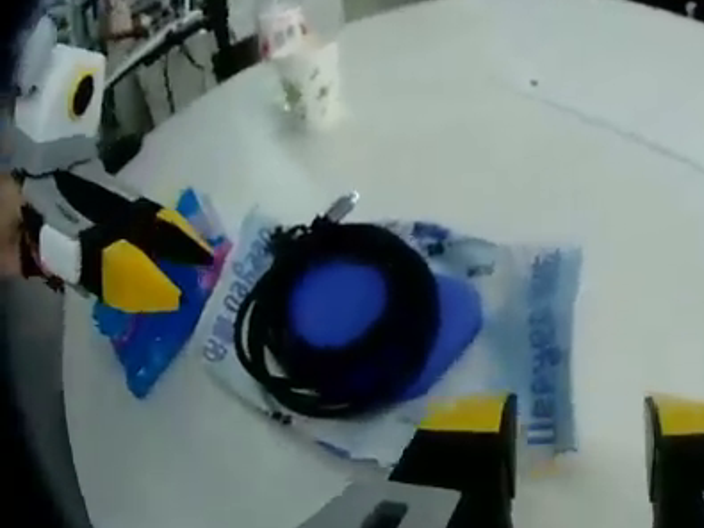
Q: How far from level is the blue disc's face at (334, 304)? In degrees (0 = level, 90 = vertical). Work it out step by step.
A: Normal (right, down, forward): [-0.42, -0.59, -0.69]
Up: [-0.34, -0.64, -0.69]
Result: 6 deg
